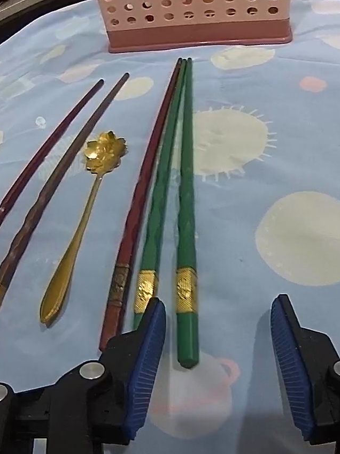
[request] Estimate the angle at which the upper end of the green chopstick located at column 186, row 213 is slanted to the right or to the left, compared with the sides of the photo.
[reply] 0°.
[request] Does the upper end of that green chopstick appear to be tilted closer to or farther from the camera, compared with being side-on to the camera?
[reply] Farther from the camera.
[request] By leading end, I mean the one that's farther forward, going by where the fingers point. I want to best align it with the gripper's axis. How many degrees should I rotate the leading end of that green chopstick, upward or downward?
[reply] Turn it downward by 38°.
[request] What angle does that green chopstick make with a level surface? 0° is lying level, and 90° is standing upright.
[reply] 1°.
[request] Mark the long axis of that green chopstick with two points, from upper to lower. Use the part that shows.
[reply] column 189, row 59 and column 187, row 368
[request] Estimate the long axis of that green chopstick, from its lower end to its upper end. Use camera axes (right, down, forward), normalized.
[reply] x=0.03, y=-0.80, z=0.60
